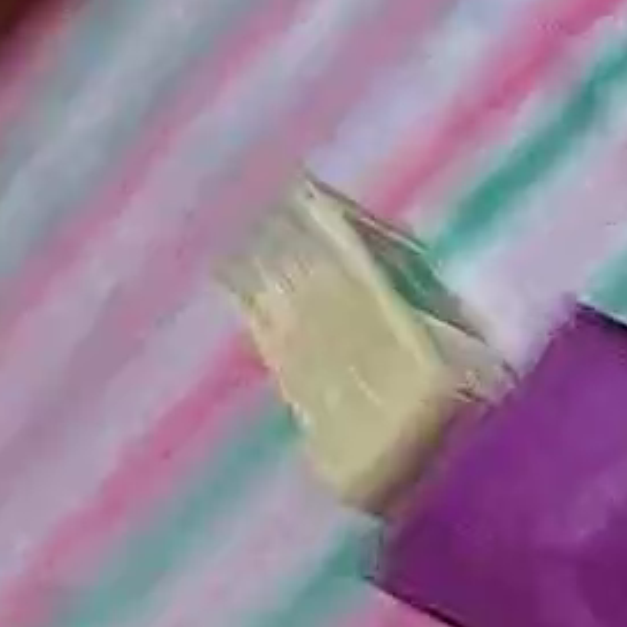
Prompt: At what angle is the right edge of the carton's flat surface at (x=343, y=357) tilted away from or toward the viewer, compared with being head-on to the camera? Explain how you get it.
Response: Normal (right, down, forward): x=-0.69, y=-0.37, z=-0.62
Result: 47° toward the viewer.

